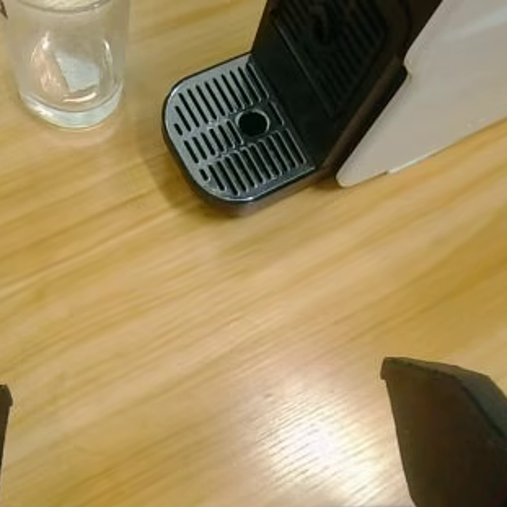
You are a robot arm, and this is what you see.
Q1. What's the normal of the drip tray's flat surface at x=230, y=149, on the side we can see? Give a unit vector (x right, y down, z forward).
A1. [0.29, -0.39, -0.87]

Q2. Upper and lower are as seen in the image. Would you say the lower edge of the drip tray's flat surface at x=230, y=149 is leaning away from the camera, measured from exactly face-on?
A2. No

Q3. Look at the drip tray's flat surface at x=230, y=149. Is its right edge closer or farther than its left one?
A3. Farther

